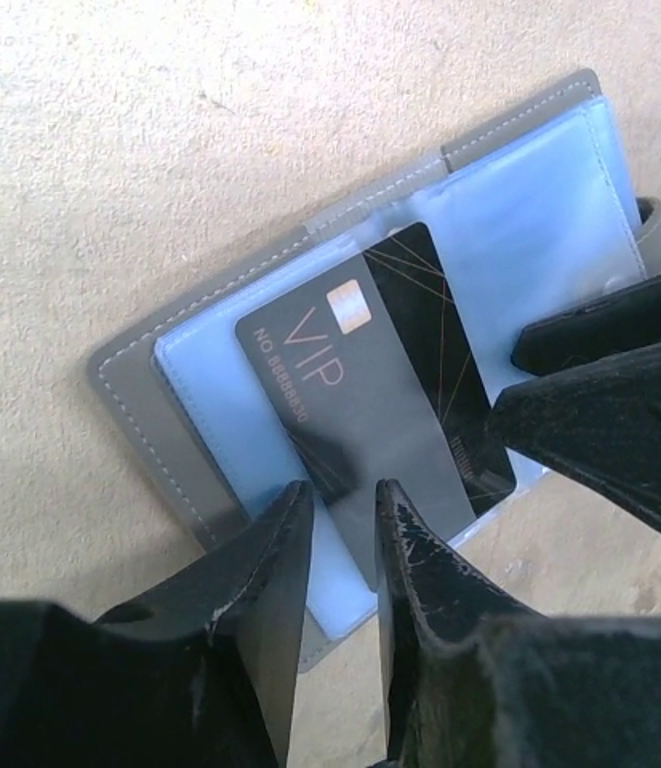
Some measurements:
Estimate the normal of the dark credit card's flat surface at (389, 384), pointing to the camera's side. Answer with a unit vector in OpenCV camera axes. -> x=0.41, y=0.21, z=-0.89
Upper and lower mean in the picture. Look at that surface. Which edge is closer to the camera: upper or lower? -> The upper edge
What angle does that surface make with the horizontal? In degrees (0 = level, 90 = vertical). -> 3 degrees
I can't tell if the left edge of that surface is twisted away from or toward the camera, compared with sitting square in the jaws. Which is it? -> Toward the camera
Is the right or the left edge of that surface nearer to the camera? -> The left edge
